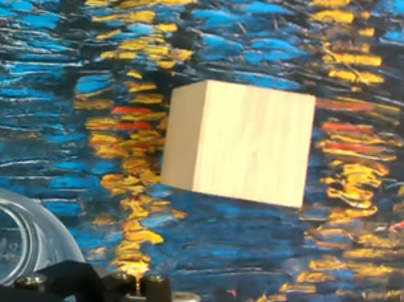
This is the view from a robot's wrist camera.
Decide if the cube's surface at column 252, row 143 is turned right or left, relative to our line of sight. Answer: Right.
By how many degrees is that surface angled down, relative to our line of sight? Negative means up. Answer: 0
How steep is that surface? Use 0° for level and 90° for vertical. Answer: 1 degree.
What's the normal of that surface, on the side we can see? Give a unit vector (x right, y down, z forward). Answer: x=0.33, y=0.01, z=-0.94
